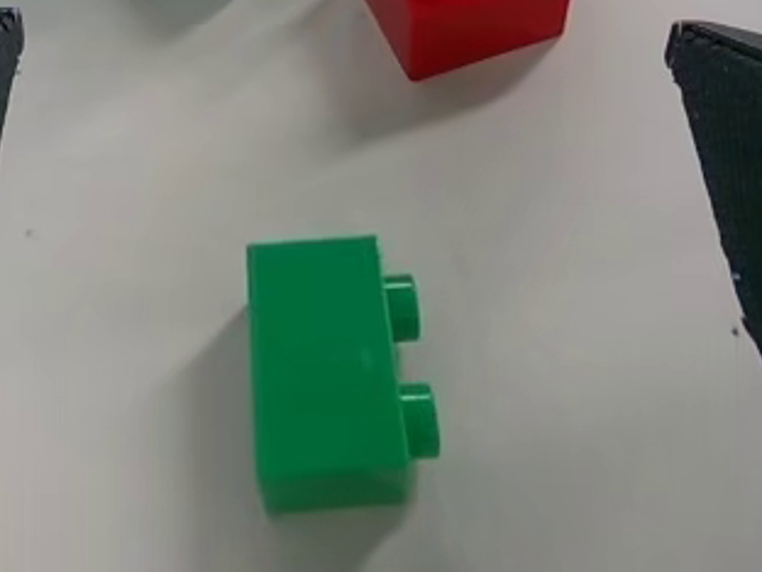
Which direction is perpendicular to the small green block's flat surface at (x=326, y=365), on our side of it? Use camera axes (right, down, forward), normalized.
[-0.05, -0.43, -0.90]
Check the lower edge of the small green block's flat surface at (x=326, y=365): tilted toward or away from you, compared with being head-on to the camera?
Toward
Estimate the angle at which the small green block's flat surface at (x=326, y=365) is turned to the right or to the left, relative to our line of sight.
6 degrees left
